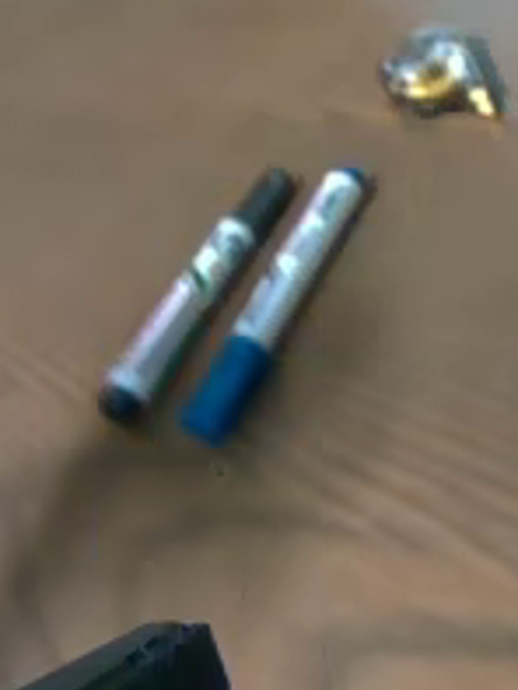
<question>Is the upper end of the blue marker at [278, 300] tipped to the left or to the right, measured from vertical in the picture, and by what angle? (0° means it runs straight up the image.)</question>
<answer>right by 31 degrees</answer>
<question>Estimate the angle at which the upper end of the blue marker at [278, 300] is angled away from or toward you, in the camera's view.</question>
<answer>away by 34 degrees</answer>
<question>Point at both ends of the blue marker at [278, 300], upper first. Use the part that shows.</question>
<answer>[356, 170] and [197, 437]</answer>
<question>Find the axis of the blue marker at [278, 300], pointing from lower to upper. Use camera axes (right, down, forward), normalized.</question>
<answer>[0.40, -0.75, 0.52]</answer>
